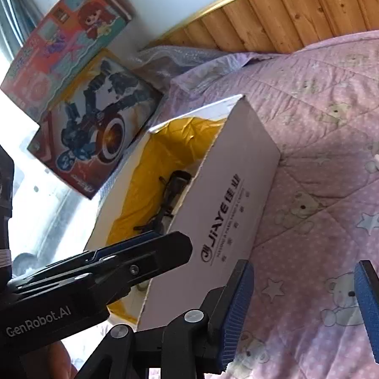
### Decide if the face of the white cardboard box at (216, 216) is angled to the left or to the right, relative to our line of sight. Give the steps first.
Normal (right, down, forward): (0.67, -0.07, -0.74)
Result: To the right

